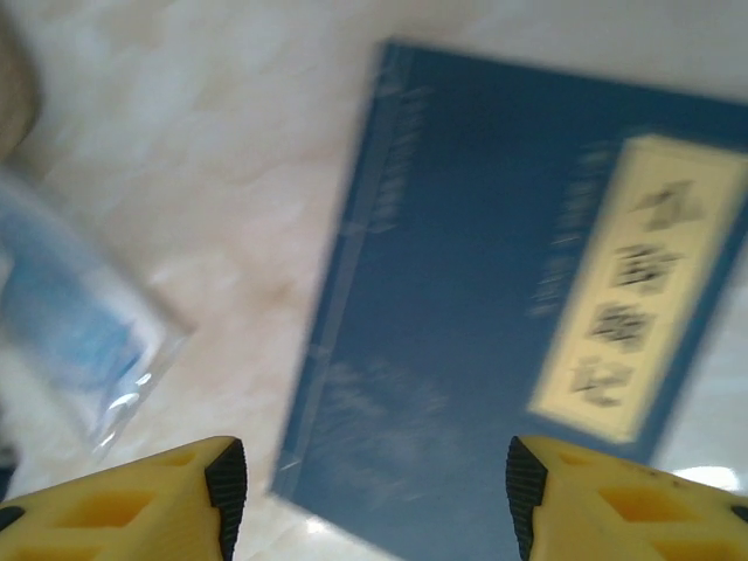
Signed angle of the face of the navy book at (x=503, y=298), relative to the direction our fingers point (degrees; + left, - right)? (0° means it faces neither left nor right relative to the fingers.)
20

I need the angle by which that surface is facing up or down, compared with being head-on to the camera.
down by 9°

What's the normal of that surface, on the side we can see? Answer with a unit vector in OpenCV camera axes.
(-0.33, 0.12, -0.94)

